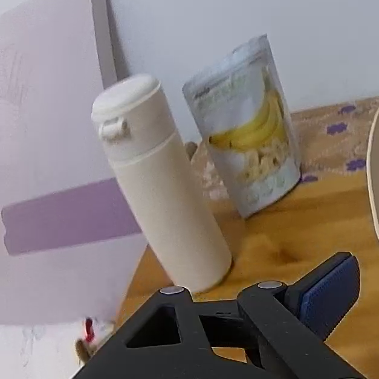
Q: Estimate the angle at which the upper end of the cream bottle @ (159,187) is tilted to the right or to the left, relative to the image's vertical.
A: 25 degrees to the left
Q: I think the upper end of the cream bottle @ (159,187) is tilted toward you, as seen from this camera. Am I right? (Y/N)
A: Y
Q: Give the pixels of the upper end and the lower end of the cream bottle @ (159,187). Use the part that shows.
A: (118,82) and (213,287)
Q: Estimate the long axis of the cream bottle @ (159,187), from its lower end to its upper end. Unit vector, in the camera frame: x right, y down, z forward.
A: [-0.38, -0.80, -0.46]
